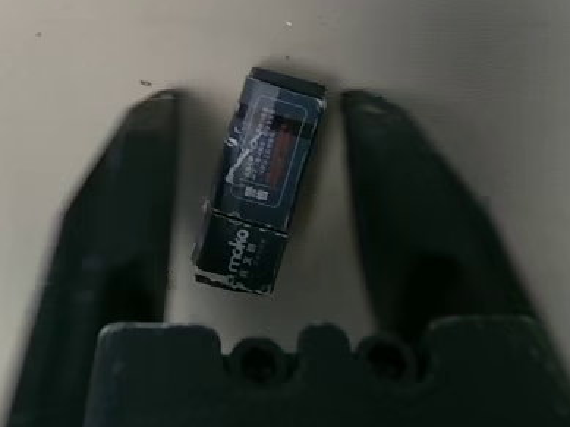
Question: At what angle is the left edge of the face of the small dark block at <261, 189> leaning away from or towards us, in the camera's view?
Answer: Towards us by 5 deg.

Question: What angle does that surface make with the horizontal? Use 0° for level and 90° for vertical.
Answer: 2 deg.

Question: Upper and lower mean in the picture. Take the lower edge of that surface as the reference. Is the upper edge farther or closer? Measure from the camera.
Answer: Closer.

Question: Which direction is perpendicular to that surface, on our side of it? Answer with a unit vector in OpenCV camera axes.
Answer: x=0.13, y=0.21, z=-0.97

